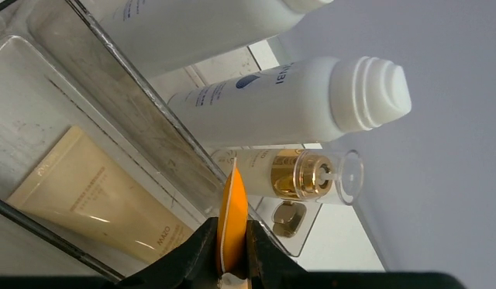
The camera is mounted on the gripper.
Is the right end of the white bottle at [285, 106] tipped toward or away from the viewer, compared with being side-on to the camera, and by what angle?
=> 37° toward
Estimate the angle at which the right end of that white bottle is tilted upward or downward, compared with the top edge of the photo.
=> 9° up
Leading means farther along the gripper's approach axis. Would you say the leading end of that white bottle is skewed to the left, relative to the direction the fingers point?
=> yes
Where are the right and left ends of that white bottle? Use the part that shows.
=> [410, 86] and [173, 125]
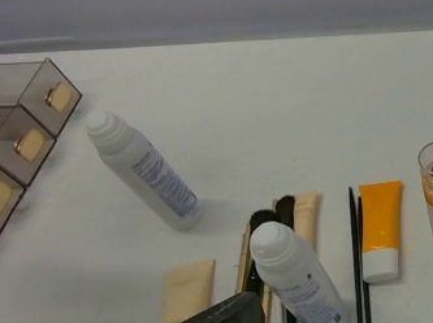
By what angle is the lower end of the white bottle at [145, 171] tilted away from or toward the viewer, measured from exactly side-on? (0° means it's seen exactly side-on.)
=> 37° away
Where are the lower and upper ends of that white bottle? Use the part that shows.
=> [196, 224] and [88, 113]
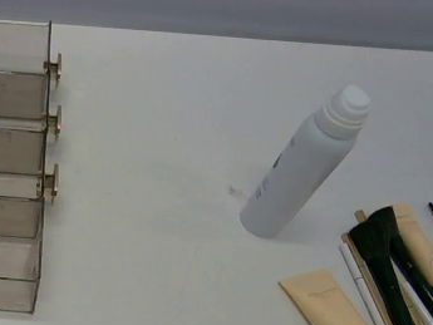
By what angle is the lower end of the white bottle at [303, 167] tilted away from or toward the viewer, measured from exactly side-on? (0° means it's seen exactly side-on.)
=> 38° away
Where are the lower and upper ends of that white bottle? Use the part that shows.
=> [252, 233] and [362, 90]
